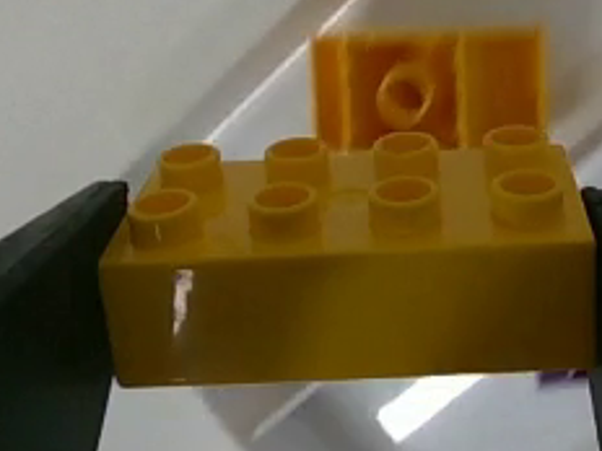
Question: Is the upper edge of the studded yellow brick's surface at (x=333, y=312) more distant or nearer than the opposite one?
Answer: Nearer

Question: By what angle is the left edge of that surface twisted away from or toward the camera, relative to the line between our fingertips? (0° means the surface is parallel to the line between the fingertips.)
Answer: Away from the camera by 1 deg

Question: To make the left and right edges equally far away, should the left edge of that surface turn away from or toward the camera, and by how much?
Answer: Turn it toward the camera by 5 deg

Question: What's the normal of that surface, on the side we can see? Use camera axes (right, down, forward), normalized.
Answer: x=-0.11, y=0.45, z=-0.89

